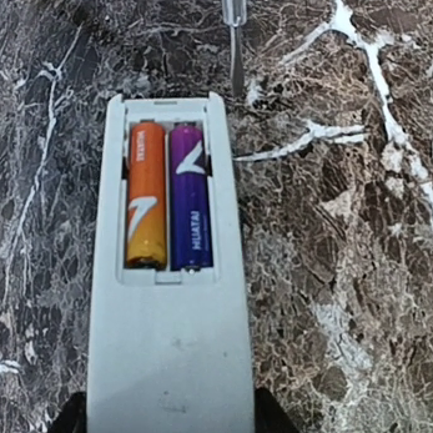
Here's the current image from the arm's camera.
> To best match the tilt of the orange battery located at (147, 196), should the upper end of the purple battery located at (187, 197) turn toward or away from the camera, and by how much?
turn it 1 degree away from the camera
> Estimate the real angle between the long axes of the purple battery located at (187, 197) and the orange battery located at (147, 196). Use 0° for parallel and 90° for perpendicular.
1 degree
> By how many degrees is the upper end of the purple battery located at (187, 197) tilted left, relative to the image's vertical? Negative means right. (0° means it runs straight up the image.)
3
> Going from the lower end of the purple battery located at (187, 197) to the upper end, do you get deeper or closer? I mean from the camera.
deeper
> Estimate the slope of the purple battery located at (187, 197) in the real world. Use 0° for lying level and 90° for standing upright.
14 degrees
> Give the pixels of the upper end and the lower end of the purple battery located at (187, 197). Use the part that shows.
(183, 125) and (191, 269)
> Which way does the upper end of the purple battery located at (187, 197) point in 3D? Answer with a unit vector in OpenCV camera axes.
x=-0.08, y=-0.87, z=0.48
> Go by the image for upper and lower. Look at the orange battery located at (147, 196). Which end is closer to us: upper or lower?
the lower end
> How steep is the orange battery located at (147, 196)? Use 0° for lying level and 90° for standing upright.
15 degrees
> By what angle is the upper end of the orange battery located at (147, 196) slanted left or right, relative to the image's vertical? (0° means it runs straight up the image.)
0 degrees
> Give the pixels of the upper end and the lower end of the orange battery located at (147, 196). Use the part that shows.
(147, 122) and (147, 269)
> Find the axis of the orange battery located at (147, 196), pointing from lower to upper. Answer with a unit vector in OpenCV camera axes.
x=-0.09, y=-0.87, z=0.49
